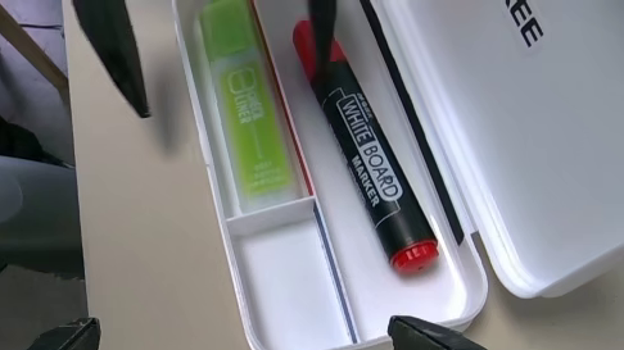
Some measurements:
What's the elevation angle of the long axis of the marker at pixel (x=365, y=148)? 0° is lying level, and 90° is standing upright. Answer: 1 deg
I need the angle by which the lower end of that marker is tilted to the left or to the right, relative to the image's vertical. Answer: 25 deg to the right
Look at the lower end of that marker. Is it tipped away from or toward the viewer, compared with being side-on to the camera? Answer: Toward the viewer
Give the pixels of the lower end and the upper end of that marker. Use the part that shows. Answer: (x=421, y=270) and (x=304, y=18)
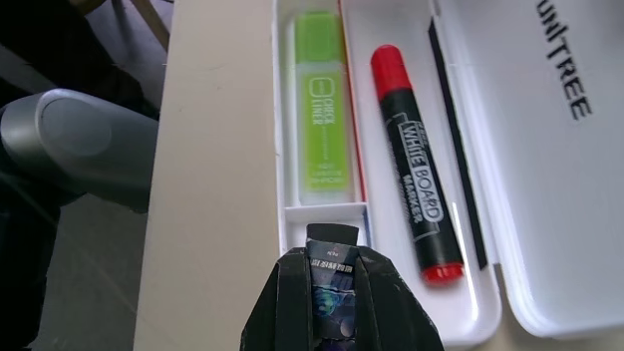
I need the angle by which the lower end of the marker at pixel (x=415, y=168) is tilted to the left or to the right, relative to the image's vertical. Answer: 14 deg to the right
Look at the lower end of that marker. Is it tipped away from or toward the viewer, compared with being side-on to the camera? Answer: Toward the viewer
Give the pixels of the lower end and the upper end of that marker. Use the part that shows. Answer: (x=445, y=285) and (x=383, y=45)
